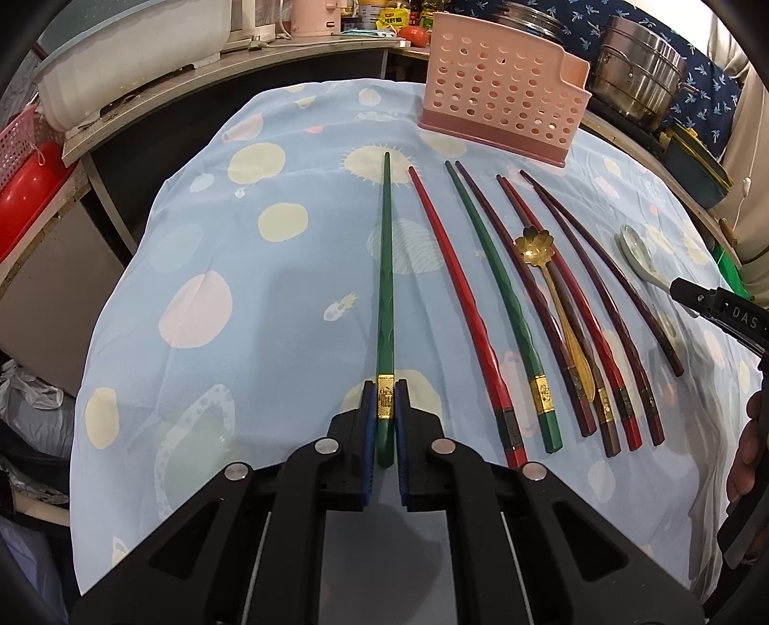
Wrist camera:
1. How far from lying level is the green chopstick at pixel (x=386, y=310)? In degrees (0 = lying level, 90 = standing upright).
2 degrees
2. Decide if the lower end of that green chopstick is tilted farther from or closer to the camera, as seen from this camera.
closer to the camera
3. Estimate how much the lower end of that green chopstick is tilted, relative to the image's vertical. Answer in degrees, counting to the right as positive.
0
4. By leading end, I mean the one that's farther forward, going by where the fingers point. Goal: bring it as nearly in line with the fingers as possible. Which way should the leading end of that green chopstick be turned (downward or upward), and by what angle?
turn it downward by 41 degrees
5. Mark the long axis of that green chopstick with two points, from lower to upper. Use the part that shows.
(x=384, y=467) and (x=387, y=152)
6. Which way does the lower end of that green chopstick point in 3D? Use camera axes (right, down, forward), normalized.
[-0.01, 0.83, -0.56]
